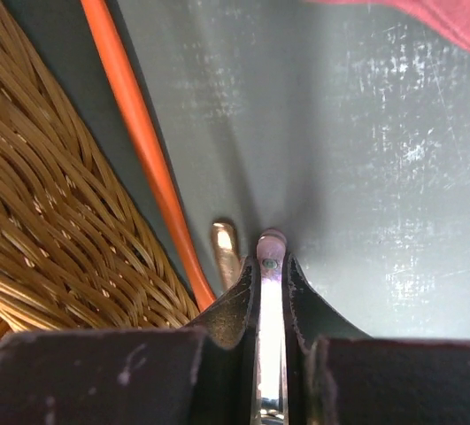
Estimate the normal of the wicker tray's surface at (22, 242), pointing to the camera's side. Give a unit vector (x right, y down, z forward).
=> [0.94, -0.18, -0.29]
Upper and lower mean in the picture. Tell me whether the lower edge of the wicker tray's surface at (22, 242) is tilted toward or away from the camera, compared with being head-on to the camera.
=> toward the camera
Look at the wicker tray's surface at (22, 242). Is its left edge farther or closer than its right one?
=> closer
